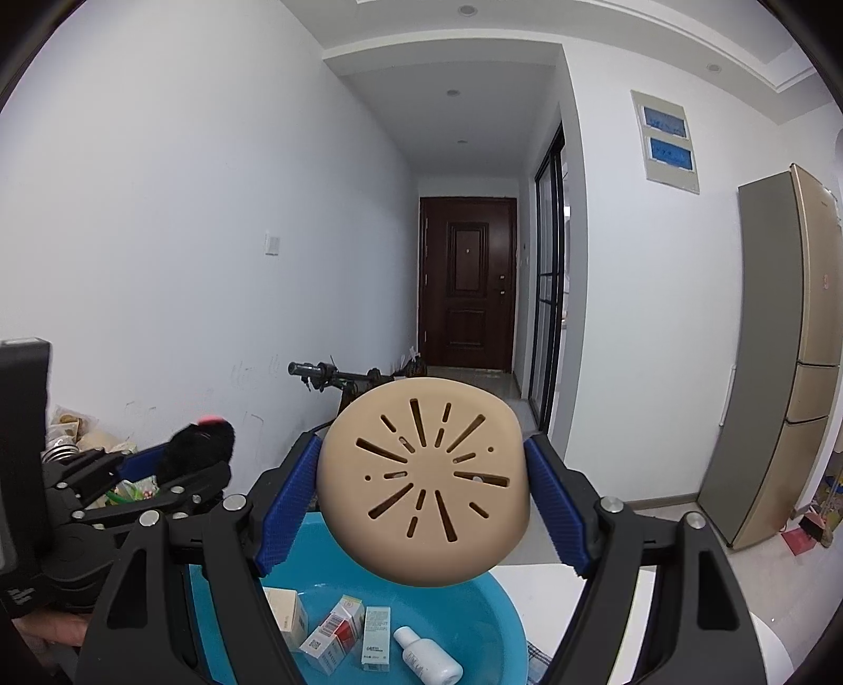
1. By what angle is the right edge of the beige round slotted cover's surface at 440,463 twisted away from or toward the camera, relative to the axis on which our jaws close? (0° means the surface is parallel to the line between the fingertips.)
1 degree away from the camera
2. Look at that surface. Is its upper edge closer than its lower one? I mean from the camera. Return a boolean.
false
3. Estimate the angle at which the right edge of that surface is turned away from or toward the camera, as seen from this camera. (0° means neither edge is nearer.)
5 degrees away from the camera
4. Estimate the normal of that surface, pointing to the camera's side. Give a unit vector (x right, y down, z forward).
[0.03, -0.66, -0.75]
